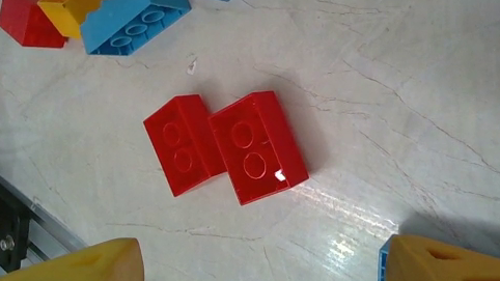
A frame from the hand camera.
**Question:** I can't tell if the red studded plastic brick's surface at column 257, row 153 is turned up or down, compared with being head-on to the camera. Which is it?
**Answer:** Down

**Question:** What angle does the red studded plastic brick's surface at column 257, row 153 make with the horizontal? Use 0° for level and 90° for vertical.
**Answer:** 0°

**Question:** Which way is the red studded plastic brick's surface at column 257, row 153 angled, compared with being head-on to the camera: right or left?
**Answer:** Left

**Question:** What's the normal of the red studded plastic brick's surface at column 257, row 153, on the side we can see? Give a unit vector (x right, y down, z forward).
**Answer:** (-0.57, 0.15, -0.81)

